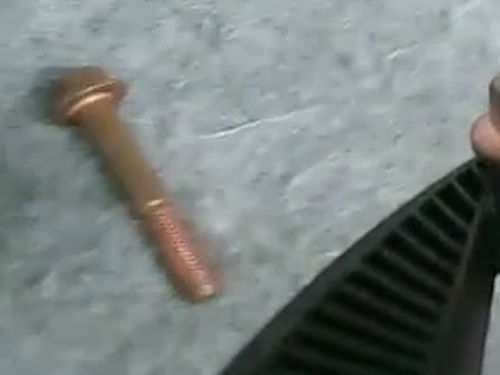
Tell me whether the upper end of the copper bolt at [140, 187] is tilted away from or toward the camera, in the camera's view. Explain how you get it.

Ends: upper [70, 71]; lower [208, 299]
Axis, lower to upper (right, down, forward): [-0.51, -0.83, 0.23]
Result: Away.

